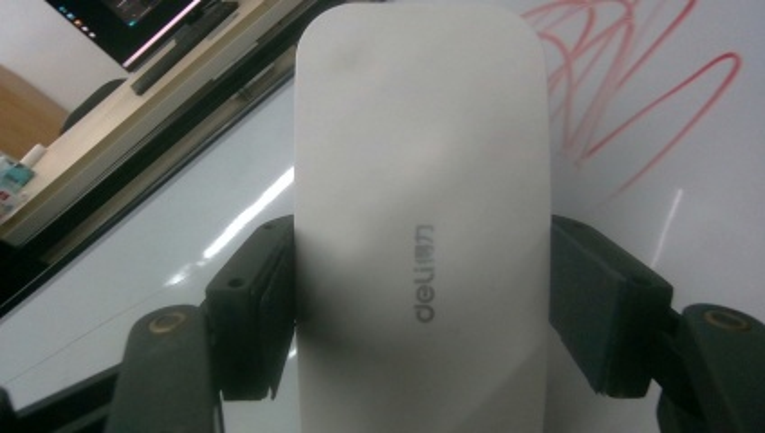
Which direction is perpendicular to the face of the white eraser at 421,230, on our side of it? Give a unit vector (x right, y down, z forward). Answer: (0.01, -0.03, -1.00)
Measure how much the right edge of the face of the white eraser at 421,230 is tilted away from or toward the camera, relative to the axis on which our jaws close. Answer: 1 degree away.
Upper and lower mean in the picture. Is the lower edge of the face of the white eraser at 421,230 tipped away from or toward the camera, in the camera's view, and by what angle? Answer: 0 degrees.
